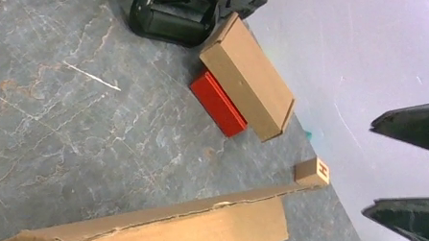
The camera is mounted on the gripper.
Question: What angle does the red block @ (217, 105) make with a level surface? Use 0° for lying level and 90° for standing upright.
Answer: 0°

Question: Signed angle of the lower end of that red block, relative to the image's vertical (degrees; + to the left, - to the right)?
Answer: -37

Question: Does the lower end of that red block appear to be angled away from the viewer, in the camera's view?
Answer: yes

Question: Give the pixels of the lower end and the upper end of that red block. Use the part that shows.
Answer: (239, 133) and (196, 76)

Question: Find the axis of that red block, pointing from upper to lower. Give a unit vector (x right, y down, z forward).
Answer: x=0.58, y=0.77, z=0.26

